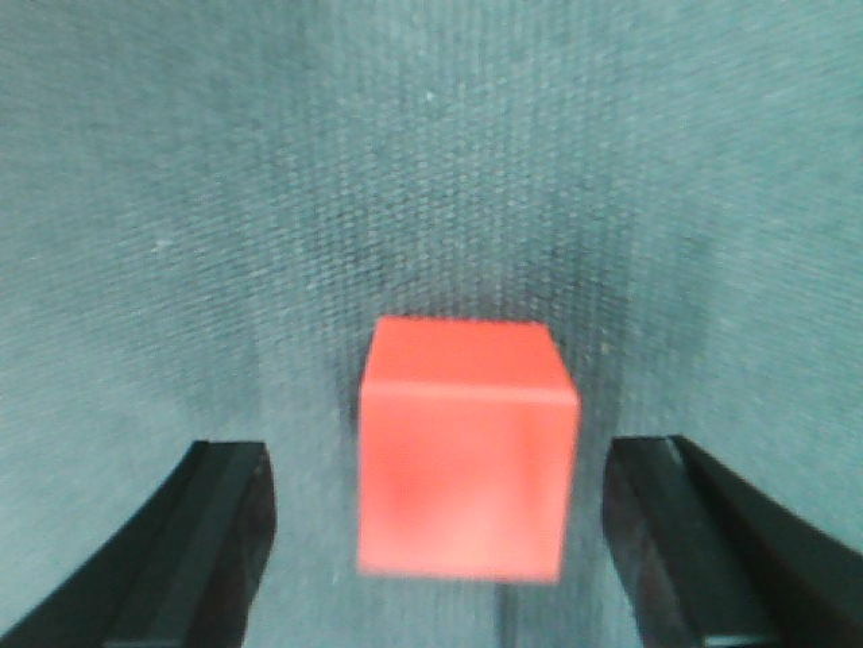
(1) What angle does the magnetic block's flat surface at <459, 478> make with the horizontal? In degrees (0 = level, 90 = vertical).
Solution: 2 degrees
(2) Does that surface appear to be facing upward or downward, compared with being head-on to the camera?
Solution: Downward
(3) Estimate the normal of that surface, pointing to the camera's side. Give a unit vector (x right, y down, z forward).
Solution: x=-0.03, y=0.35, z=-0.94
